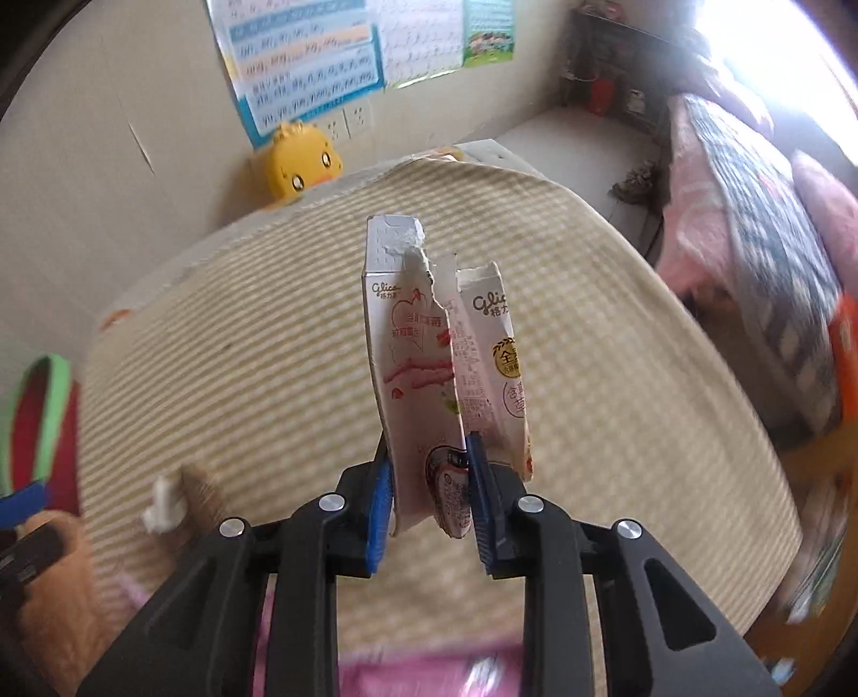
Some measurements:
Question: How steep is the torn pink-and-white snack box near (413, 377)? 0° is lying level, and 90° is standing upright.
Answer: 28°.

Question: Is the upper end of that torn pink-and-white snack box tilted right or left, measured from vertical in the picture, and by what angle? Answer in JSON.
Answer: {"direction": "left", "degrees": 8}

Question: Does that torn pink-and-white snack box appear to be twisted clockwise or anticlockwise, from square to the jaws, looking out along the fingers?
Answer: Anticlockwise.

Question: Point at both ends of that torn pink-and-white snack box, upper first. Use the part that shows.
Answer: (391, 213) and (439, 541)

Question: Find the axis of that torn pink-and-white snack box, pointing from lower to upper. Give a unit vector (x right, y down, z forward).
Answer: (-0.14, -0.99, 0.03)

